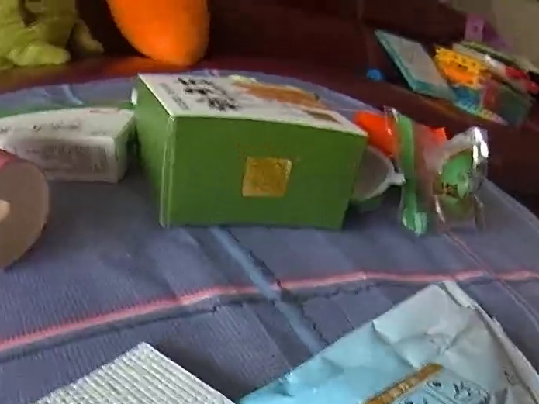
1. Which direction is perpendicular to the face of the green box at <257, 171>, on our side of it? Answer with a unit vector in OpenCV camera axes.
(0.31, 0.50, -0.81)
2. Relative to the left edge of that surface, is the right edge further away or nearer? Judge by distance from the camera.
further away
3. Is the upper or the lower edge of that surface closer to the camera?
upper
